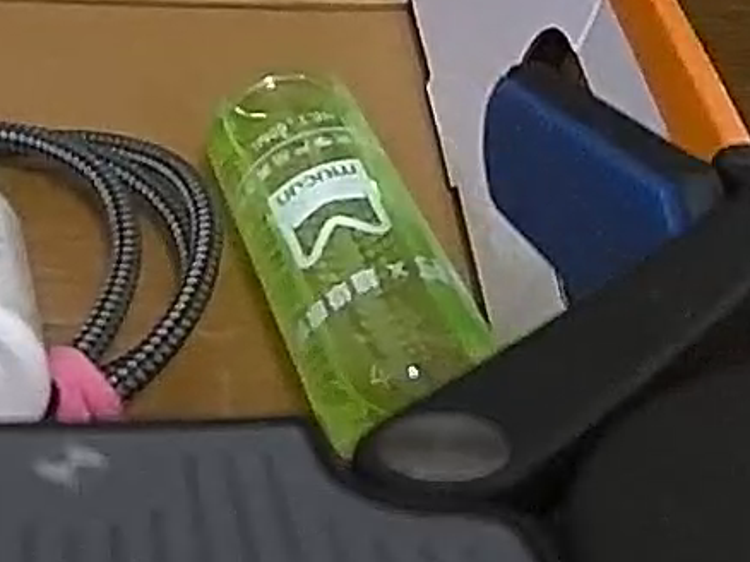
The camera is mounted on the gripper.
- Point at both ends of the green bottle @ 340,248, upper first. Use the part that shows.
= 259,79 and 420,416
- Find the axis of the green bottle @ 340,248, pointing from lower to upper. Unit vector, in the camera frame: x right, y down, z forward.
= (-0.37, -0.74, 0.57)
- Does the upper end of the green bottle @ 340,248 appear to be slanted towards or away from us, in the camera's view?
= Away.
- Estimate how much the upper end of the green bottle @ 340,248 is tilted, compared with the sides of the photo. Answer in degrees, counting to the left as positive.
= 26
